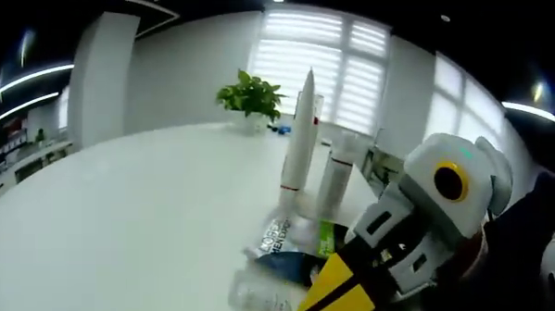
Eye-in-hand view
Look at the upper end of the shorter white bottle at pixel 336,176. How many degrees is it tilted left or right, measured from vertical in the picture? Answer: right by 15°
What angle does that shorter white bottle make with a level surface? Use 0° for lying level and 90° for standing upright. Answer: 88°
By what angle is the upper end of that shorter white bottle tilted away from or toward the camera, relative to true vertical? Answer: away by 2°
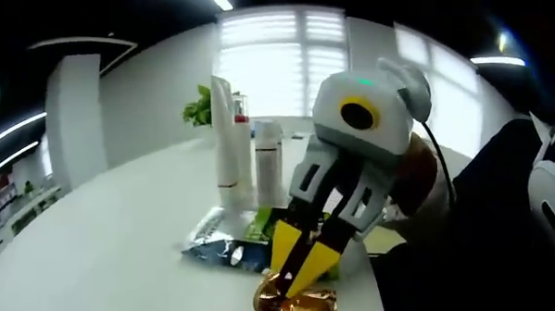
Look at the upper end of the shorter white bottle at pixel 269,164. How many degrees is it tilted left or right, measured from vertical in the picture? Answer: left by 1°
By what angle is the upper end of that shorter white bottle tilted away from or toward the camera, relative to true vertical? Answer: away by 3°
